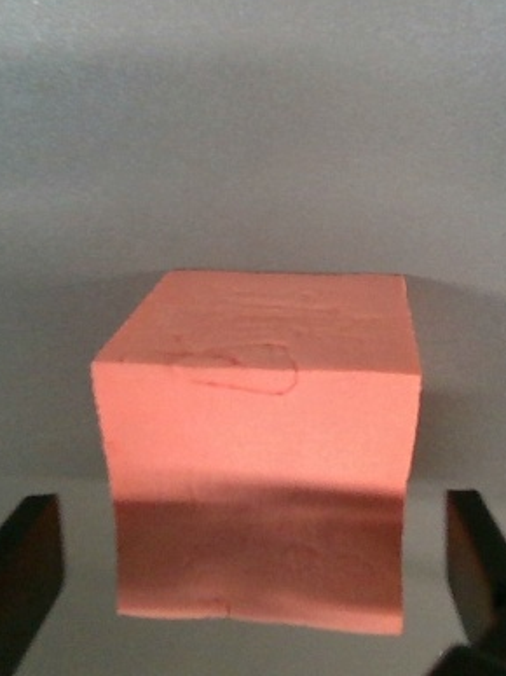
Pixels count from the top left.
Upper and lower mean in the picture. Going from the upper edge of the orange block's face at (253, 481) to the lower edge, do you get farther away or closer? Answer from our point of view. Farther away.
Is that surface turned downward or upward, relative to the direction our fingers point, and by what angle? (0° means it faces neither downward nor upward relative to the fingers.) Downward by 8 degrees.
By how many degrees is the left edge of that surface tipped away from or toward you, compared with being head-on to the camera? Away from me by 11 degrees.
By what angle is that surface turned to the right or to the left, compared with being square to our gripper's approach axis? To the left by 6 degrees.
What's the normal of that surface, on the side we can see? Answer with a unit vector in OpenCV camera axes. [-0.16, 0.37, -0.92]
